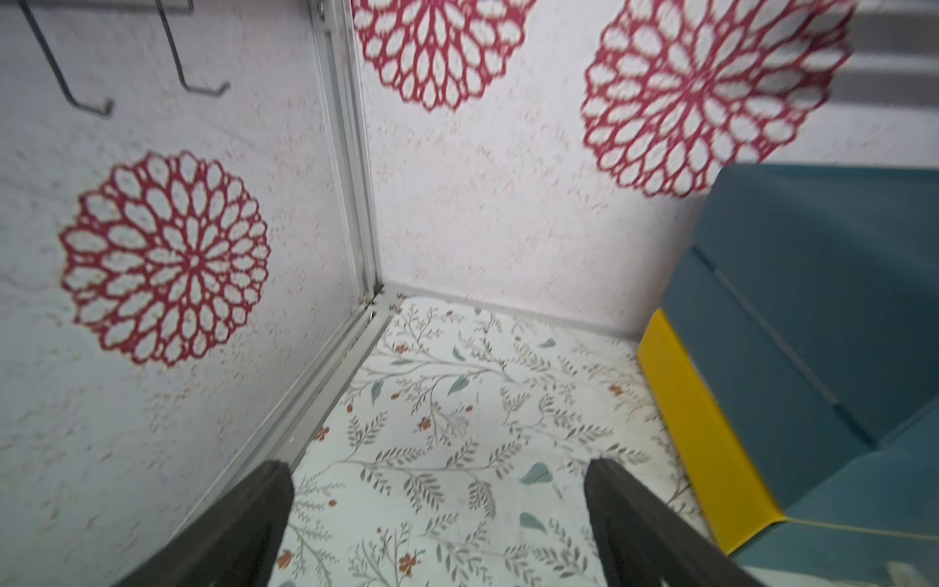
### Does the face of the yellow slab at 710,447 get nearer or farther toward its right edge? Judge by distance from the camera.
Nearer

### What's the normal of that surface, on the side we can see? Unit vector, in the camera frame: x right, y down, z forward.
x=-0.99, y=-0.11, z=0.01

